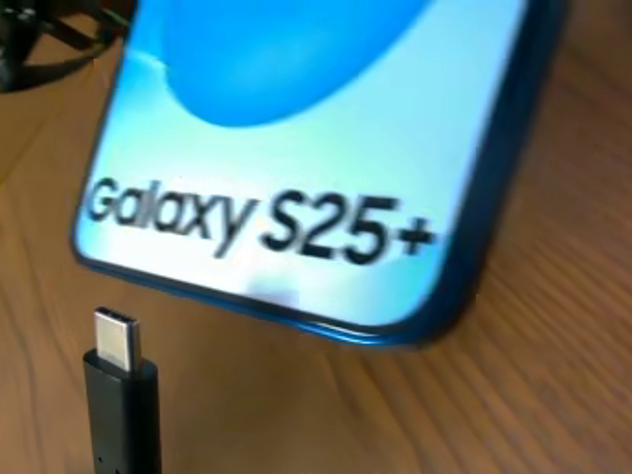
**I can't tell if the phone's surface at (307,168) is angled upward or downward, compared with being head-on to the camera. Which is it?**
Upward.

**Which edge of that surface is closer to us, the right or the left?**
The right edge.

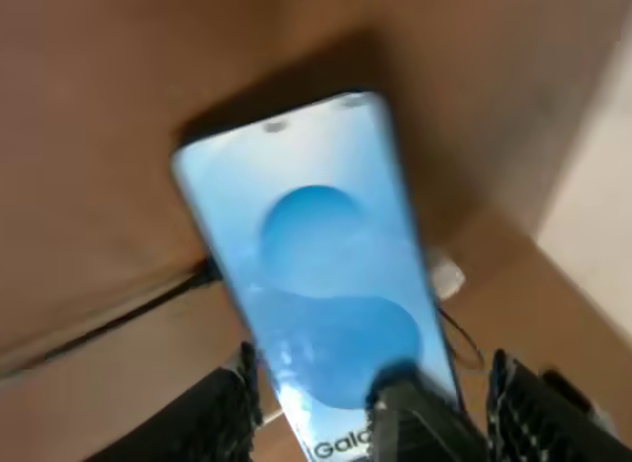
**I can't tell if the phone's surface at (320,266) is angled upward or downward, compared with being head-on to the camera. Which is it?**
Downward.

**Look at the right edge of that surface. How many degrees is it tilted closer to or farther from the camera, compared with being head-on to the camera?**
5 deg farther from the camera.

